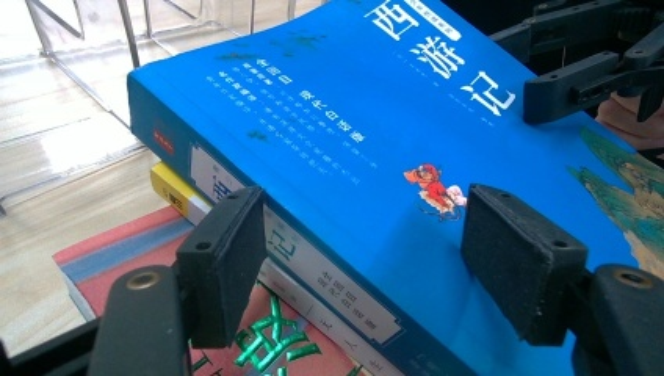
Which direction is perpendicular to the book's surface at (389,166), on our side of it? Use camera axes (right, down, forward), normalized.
x=0.28, y=-0.58, z=-0.77

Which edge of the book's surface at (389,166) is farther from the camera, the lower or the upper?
the upper edge

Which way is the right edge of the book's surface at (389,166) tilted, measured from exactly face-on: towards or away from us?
away from us

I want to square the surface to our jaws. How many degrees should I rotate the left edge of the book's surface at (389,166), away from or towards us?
turn it 16° away from us

